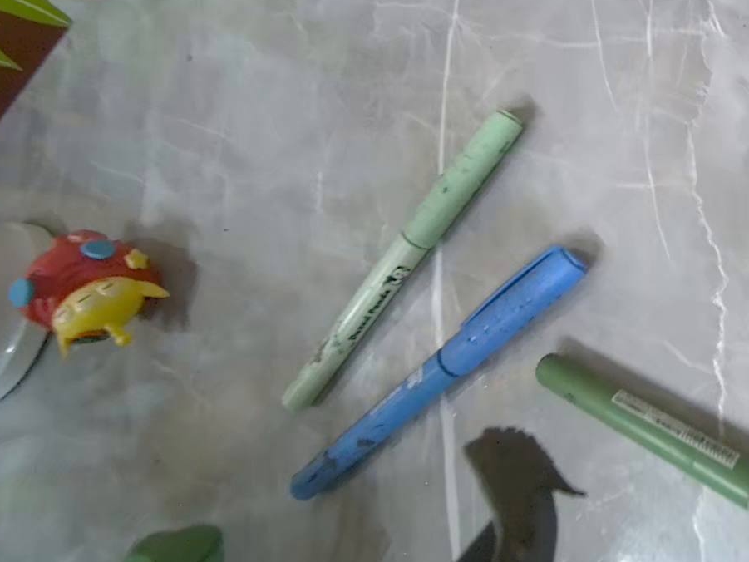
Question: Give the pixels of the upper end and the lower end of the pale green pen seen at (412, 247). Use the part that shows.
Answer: (513, 115) and (288, 409)

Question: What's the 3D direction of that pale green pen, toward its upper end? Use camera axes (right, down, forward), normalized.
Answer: x=0.50, y=-0.72, z=-0.48

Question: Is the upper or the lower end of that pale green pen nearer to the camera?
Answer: Upper.

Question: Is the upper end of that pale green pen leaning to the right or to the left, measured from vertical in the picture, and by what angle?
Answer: 37 degrees right.

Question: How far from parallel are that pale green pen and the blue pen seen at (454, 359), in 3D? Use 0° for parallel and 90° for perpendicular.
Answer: 11 degrees.

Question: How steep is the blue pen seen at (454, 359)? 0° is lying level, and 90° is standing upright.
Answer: 0 degrees.

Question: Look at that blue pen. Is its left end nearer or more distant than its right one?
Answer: More distant.

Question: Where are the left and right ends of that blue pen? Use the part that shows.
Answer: (296, 500) and (575, 252)

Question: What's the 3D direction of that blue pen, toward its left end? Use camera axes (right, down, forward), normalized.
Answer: x=-0.57, y=0.57, z=0.58

